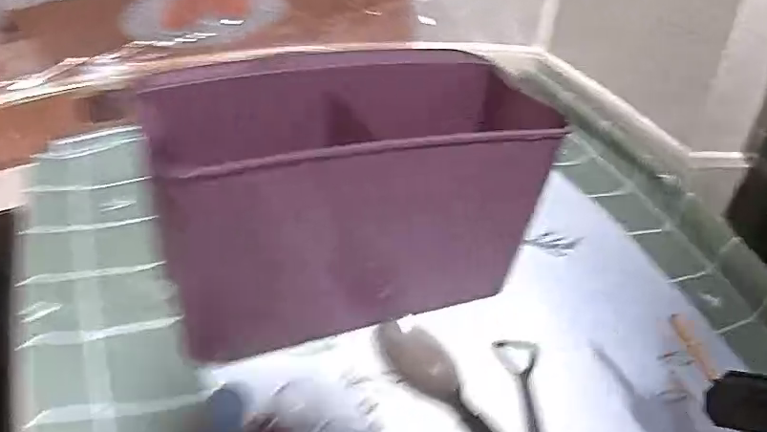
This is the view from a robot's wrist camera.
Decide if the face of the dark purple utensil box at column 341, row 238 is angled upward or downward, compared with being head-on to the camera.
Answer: down
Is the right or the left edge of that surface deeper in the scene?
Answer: right
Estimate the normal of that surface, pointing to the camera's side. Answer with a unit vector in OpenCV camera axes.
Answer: (0.43, 0.60, -0.68)
